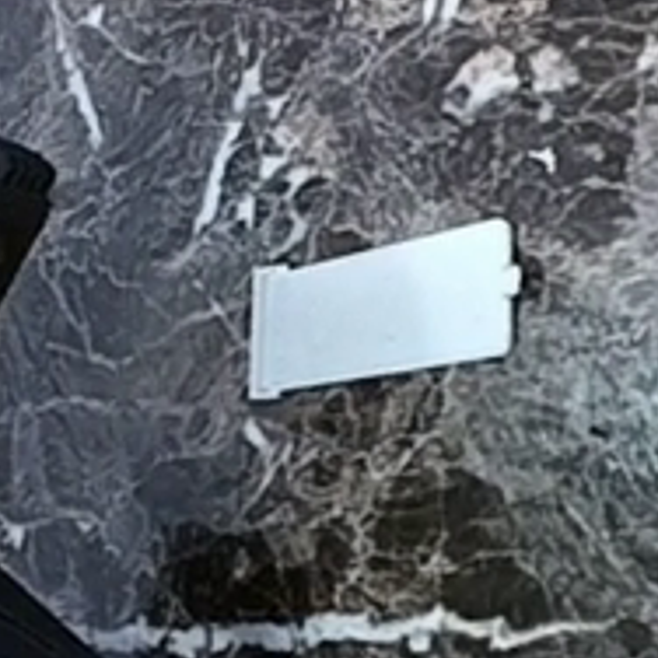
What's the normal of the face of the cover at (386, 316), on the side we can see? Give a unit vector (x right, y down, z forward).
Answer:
[-0.70, -0.18, -0.69]
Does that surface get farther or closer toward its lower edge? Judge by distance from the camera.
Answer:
Closer.
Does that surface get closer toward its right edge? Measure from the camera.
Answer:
Yes.
